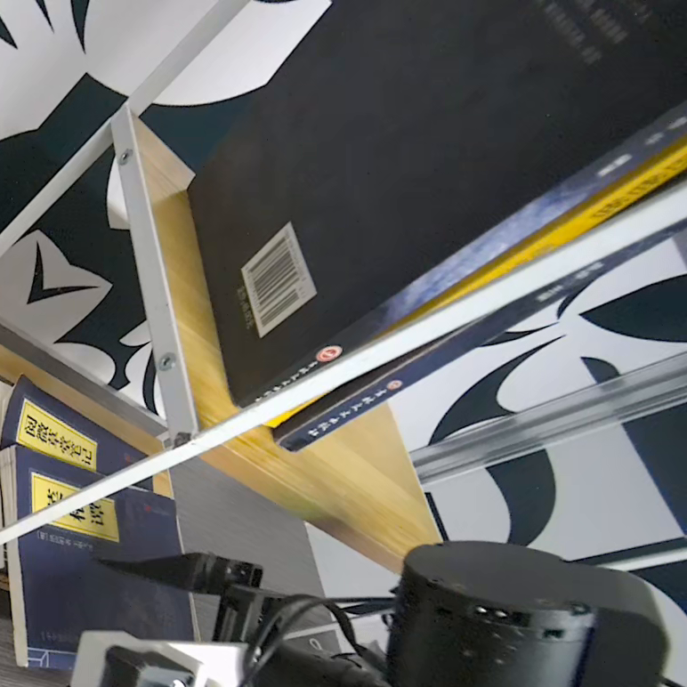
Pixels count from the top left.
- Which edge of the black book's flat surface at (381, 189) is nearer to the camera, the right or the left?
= The right edge
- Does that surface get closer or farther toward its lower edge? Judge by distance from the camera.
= Closer
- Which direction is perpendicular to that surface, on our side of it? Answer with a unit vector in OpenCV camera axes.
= (-0.59, -0.35, -0.73)
